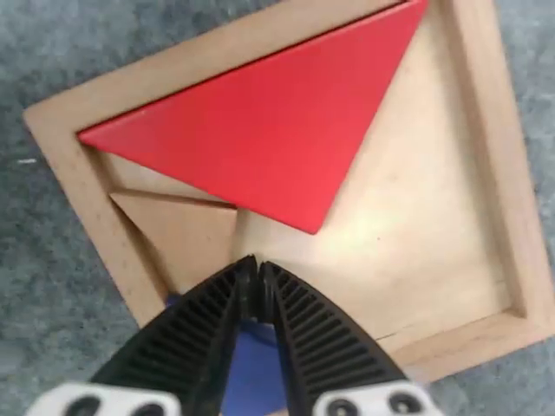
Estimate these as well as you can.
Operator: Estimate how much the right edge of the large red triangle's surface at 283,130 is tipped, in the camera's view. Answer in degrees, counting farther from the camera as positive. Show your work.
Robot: Normal (right, down, forward): [0.10, 0.24, -0.97]
Result: 6
